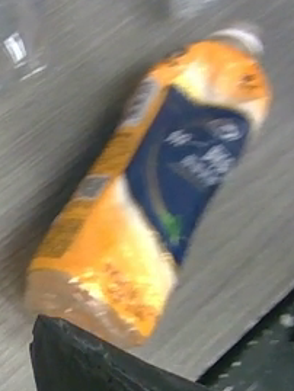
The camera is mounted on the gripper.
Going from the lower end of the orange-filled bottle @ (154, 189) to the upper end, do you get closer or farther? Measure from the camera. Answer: Farther
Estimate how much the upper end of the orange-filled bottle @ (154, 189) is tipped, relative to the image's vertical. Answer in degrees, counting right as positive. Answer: 29
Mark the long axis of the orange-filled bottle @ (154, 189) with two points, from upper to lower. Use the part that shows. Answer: (246, 23) and (73, 333)
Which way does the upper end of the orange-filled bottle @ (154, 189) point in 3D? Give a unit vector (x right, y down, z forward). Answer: [0.35, -0.70, 0.62]
